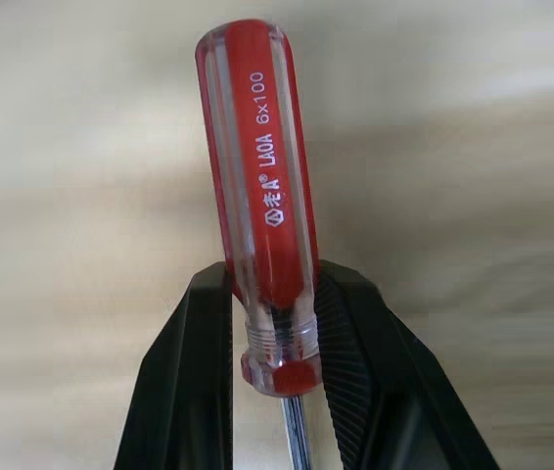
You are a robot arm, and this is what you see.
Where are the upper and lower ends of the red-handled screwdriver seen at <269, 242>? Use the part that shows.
<242, 20> and <296, 468>
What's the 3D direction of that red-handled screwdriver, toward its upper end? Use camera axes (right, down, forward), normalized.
(-0.11, -0.98, -0.18)
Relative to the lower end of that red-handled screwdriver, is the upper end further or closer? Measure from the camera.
closer
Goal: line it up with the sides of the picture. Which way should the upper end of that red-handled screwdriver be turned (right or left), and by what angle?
turn it 7 degrees right
